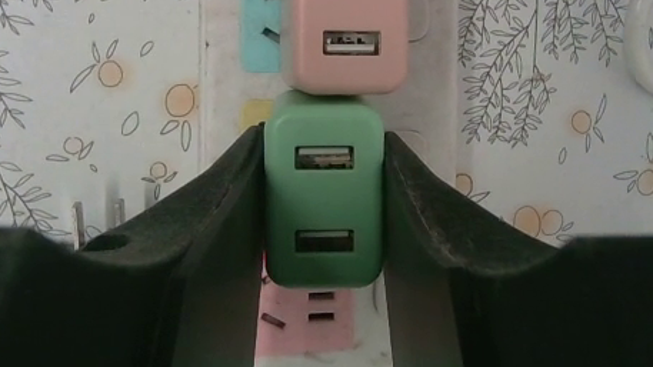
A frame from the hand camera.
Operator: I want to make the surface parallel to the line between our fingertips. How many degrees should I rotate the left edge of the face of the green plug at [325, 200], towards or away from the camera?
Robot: turn it 5 deg away from the camera
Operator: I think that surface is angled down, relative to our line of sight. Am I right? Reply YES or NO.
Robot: YES
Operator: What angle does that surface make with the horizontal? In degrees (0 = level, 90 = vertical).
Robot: 4 deg
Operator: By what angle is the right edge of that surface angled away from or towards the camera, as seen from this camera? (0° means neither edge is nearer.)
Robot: 4 deg away
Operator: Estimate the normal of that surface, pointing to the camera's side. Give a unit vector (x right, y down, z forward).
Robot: (0.07, 0.22, -0.97)
